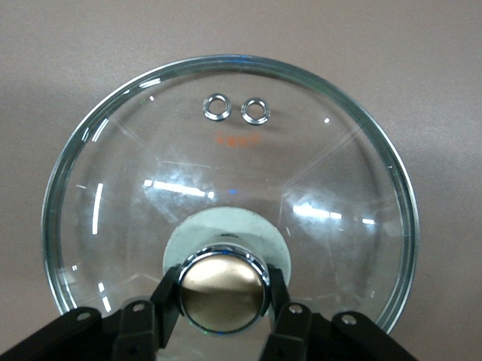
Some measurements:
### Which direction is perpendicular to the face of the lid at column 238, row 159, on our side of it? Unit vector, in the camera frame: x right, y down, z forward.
[-0.03, 0.16, -0.99]

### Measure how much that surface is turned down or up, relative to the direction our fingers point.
Down by 5°

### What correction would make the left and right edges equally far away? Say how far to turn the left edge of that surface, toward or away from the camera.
Turn it toward the camera by 2°

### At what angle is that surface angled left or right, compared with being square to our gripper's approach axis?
Left by 1°

